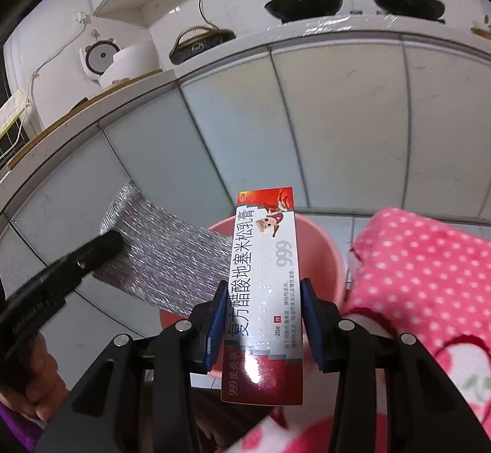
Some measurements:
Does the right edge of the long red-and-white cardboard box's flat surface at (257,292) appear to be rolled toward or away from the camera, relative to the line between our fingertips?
Toward.
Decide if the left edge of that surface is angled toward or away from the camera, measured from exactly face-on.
Away.
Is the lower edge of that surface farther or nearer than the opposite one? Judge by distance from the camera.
Nearer.
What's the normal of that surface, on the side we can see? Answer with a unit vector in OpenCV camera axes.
x=-0.22, y=-0.58, z=-0.79
